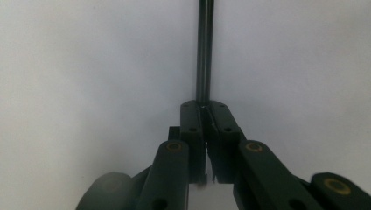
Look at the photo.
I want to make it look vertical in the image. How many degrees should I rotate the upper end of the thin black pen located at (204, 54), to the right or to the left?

Turn it to the left by 3°.

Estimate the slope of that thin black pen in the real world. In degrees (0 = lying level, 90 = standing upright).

1°.

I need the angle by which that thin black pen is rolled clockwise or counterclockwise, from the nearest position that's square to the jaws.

Clockwise by 2°.

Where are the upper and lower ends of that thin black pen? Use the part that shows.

(207, 0) and (201, 102)

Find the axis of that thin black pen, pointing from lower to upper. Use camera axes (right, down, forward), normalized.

(0.03, -0.98, -0.20)

